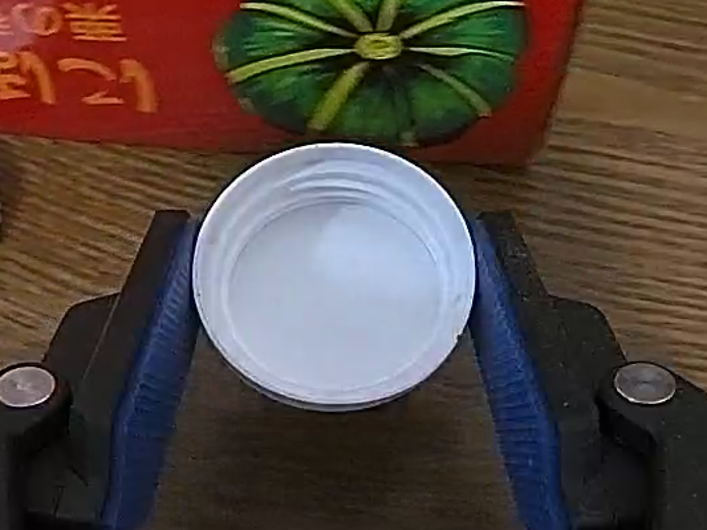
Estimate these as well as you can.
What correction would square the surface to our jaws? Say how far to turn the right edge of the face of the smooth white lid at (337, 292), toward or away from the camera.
turn it 3 degrees away from the camera

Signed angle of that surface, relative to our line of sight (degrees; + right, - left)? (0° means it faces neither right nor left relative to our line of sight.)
-3

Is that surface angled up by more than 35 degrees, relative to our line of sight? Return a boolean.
false

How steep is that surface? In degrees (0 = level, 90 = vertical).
7 degrees

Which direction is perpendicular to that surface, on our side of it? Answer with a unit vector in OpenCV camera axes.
x=-0.03, y=-0.36, z=-0.93

